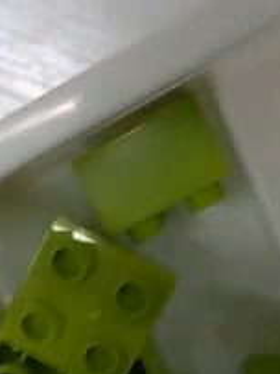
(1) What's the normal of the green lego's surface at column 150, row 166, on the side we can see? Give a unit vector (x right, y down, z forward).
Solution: x=-0.02, y=0.13, z=-0.99
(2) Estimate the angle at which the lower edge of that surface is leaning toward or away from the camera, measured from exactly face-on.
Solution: away from the camera by 6°
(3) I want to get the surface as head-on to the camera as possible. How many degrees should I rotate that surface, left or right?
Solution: 0°
